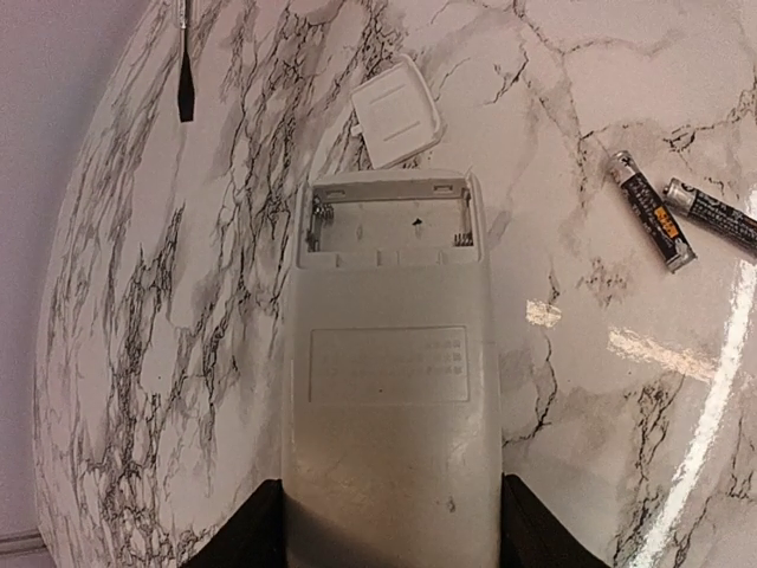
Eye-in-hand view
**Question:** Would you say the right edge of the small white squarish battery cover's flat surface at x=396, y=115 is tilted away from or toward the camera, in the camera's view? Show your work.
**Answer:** Normal (right, down, forward): [-0.46, -0.16, -0.87]
Result: toward the camera

